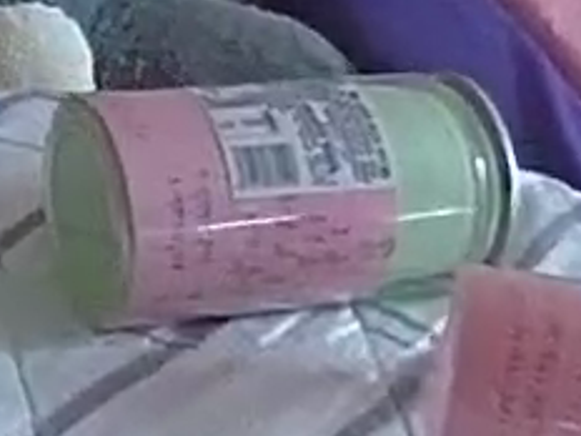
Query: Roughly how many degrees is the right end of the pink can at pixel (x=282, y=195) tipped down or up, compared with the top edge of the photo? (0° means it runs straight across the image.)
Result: up by 4 degrees
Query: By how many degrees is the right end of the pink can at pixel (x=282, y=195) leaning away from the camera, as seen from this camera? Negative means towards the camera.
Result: 26
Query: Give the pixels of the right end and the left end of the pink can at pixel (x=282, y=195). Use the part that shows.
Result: (x=515, y=181) and (x=48, y=216)
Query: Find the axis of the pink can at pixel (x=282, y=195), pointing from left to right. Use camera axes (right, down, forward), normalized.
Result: x=0.90, y=-0.09, z=0.44
